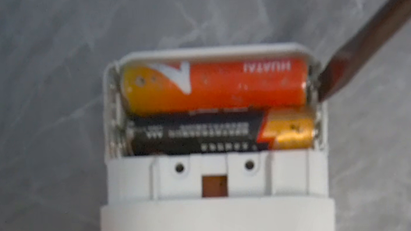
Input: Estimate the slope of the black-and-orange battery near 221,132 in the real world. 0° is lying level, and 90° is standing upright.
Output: 6°
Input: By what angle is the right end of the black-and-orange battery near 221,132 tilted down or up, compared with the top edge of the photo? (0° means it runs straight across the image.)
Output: 4° up
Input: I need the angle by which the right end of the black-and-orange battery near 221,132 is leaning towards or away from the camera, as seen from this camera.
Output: 3° towards
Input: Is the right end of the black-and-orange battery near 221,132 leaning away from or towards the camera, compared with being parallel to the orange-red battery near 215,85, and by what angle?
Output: 1° away
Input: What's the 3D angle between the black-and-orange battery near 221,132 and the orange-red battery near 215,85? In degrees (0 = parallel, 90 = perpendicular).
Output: 1°
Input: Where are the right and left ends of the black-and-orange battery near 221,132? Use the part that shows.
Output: 315,126 and 126,139
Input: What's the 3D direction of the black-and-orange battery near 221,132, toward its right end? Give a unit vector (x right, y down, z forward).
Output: x=0.99, y=-0.07, z=-0.08
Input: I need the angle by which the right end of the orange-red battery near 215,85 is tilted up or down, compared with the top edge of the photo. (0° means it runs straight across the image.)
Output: 4° up
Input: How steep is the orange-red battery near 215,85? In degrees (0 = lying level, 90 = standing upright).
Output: 5°
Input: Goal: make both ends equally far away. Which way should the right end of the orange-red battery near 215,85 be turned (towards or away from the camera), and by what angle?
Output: turn it 4° away from the camera
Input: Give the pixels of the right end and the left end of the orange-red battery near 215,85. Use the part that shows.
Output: 308,79 and 121,91
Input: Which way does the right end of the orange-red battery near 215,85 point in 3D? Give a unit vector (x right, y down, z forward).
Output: x=0.99, y=-0.06, z=-0.10
